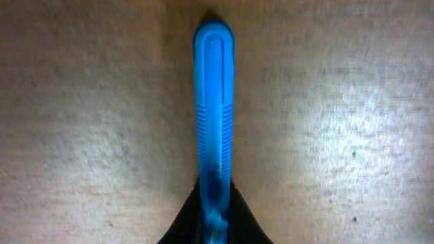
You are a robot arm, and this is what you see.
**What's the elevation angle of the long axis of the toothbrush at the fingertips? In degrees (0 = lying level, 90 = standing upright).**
10 degrees.

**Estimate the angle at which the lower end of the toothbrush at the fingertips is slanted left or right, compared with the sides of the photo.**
0 degrees.

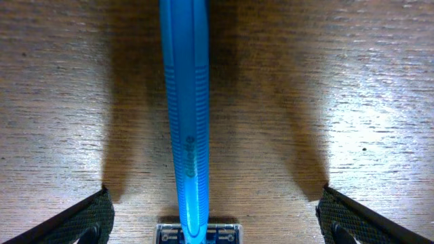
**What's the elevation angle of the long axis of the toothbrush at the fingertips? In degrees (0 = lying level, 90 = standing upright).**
5 degrees.

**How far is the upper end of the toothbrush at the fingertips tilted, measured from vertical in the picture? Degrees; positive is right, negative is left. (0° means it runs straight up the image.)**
-4

